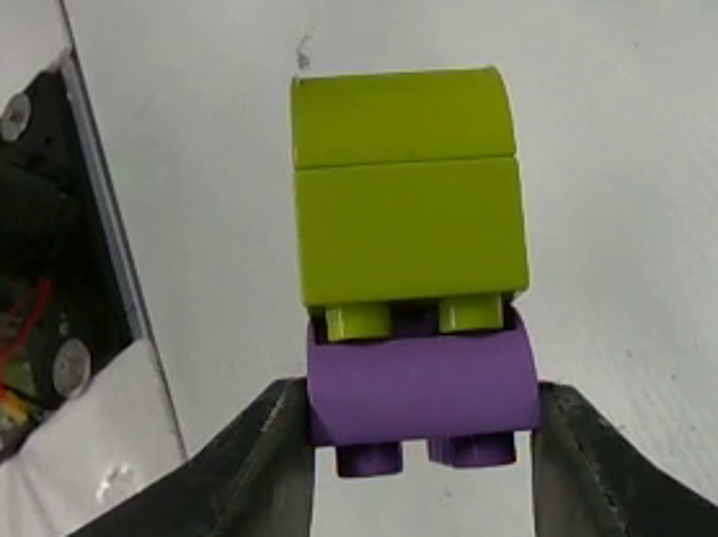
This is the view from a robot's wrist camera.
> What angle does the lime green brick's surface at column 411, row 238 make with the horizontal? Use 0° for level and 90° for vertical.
40 degrees
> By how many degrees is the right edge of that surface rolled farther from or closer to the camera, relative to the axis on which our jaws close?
4 degrees farther
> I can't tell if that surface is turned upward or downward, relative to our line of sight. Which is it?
up
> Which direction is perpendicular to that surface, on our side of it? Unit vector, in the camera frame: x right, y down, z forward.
(-0.01, -0.14, -0.99)
